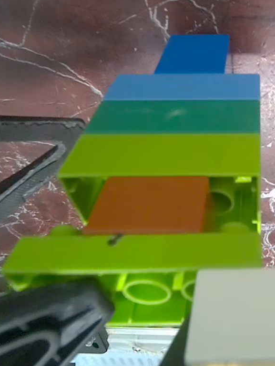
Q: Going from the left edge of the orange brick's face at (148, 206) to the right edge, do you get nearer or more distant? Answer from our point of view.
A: Nearer.
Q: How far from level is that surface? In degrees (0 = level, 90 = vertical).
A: 80 degrees.
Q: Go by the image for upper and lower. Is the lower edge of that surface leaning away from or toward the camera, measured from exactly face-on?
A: Toward.
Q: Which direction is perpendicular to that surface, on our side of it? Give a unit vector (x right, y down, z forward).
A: [-0.24, -0.64, -0.73]
